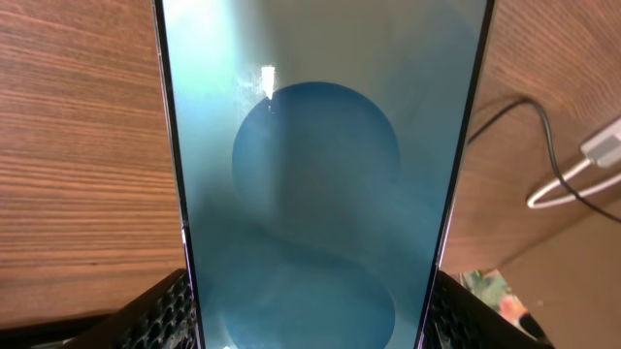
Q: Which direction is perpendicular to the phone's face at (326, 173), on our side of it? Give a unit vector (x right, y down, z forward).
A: x=0.00, y=0.32, z=-0.95
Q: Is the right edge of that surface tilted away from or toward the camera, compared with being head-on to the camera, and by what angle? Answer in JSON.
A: {"direction": "away", "degrees": 3}
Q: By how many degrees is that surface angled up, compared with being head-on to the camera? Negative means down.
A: -19
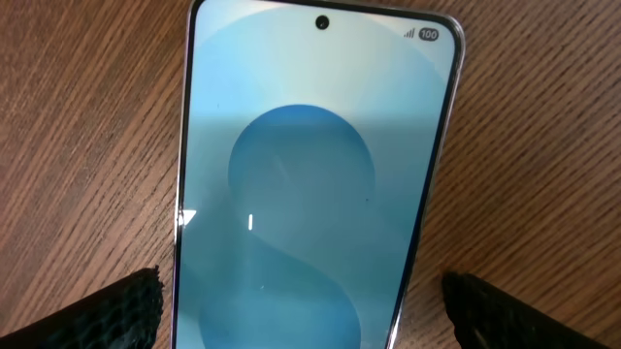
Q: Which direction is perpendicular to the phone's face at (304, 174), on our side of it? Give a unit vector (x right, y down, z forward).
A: x=-0.10, y=0.21, z=-0.97
